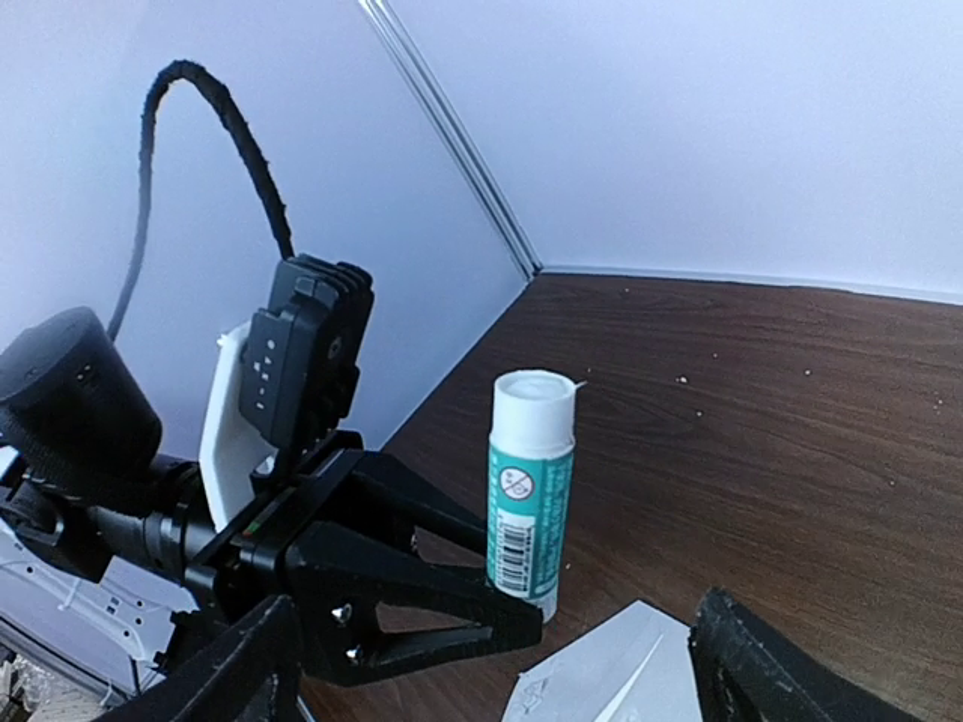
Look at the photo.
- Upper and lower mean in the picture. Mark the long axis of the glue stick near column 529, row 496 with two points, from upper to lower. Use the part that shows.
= column 535, row 371 and column 521, row 621
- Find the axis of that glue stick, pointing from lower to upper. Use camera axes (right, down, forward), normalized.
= (0.01, -0.96, -0.29)
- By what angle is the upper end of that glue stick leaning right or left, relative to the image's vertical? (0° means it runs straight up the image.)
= right by 3 deg
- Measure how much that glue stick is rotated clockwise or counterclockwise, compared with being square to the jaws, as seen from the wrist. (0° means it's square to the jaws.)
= clockwise by 2 deg
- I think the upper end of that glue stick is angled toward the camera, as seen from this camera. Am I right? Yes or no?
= yes
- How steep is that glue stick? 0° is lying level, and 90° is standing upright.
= 56 deg
